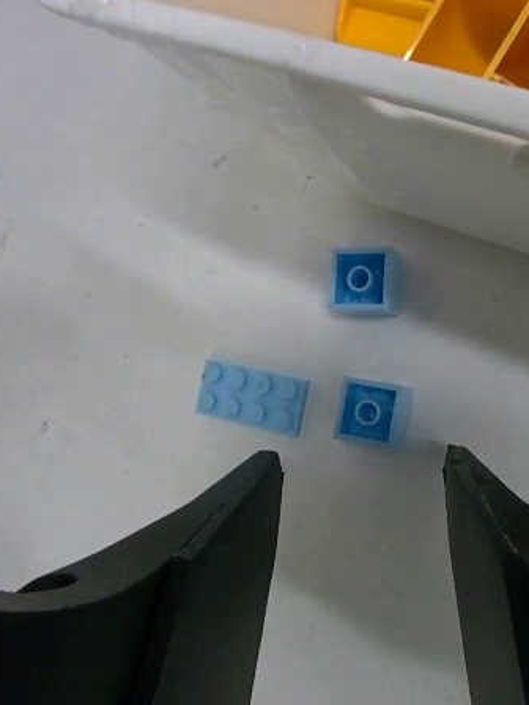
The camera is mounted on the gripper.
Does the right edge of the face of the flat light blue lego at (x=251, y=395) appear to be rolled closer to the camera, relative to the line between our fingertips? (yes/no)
Yes.

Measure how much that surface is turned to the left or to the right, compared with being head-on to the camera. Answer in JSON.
{"direction": "left", "degrees": 28}

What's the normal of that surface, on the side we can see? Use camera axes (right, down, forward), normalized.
(-0.45, -0.11, -0.89)

